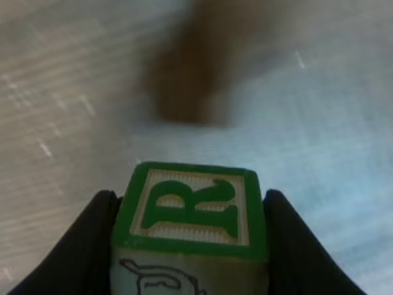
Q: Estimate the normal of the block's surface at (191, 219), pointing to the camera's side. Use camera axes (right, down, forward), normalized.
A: (0.05, -0.78, -0.62)
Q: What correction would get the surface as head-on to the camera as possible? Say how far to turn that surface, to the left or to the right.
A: Turn it left by 3 deg
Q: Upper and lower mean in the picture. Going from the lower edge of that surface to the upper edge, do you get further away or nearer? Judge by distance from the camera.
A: Further away
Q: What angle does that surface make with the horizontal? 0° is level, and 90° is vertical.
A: 80 deg
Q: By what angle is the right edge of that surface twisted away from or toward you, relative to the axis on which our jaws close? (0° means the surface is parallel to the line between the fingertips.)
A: Away by 1 deg
